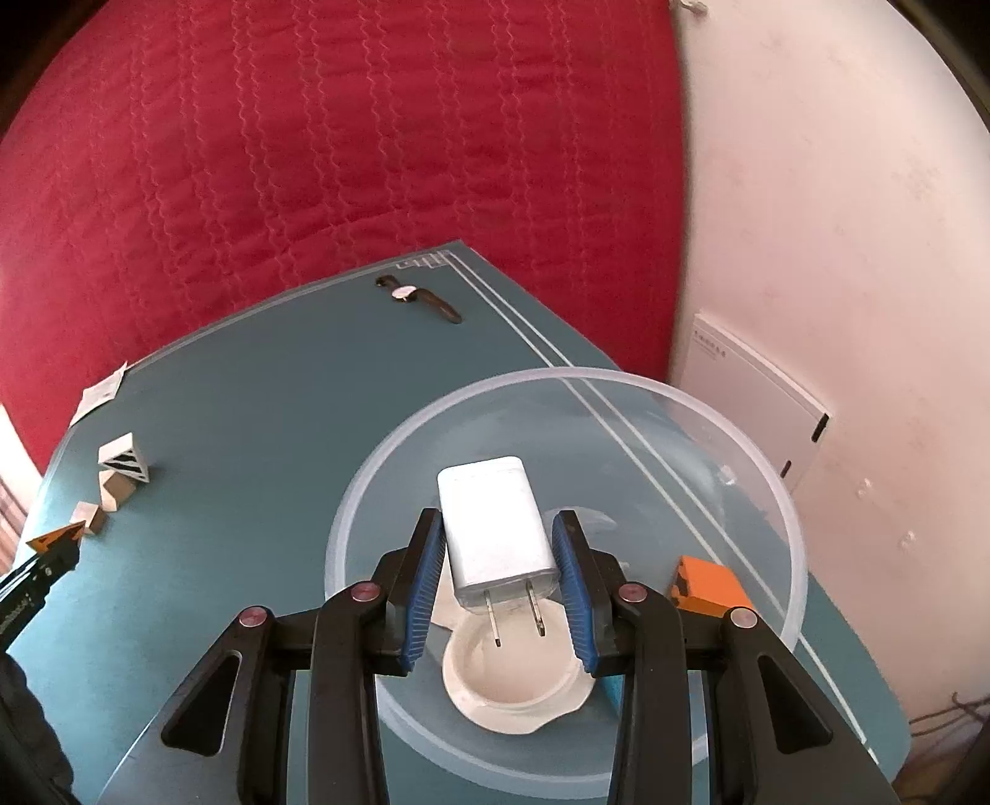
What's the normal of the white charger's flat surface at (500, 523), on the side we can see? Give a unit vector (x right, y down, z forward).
[-0.05, -0.74, -0.67]
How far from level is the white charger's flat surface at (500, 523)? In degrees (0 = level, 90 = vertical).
3 degrees
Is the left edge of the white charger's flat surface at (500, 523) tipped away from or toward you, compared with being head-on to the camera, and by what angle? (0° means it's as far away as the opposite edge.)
2 degrees away from me
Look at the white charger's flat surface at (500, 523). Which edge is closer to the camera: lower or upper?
the lower edge
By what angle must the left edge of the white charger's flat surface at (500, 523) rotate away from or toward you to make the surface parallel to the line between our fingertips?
turn it 3 degrees toward me
